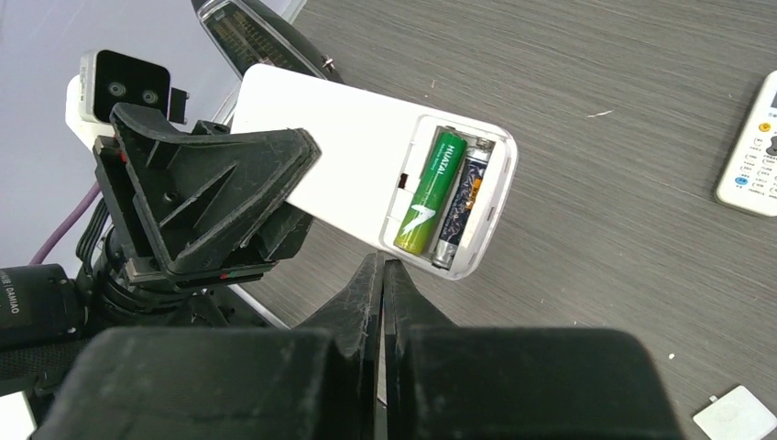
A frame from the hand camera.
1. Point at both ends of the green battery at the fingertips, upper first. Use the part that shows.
(455, 132) and (407, 251)
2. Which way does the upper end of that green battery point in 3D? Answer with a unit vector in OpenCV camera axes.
[0.36, -0.92, -0.15]
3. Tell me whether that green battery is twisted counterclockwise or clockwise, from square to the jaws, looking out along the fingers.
clockwise
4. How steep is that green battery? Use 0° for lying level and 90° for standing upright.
14°
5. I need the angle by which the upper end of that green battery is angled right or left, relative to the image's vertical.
right by 22°
